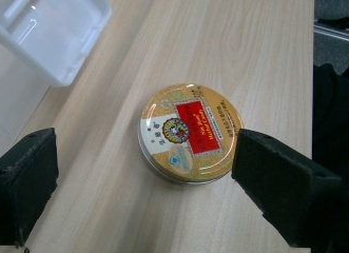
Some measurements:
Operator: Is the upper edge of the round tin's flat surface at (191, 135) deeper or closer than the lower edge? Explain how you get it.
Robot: Normal (right, down, forward): [0.22, -0.42, -0.88]
Result: deeper
